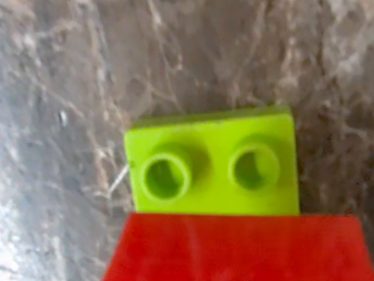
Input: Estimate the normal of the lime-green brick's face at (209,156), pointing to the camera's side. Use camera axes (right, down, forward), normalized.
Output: x=-0.14, y=0.23, z=-0.96
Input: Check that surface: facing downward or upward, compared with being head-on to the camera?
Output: down
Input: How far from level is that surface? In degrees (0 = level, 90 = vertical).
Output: 1°
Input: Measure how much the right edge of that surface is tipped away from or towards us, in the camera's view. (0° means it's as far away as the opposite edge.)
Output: 6° towards
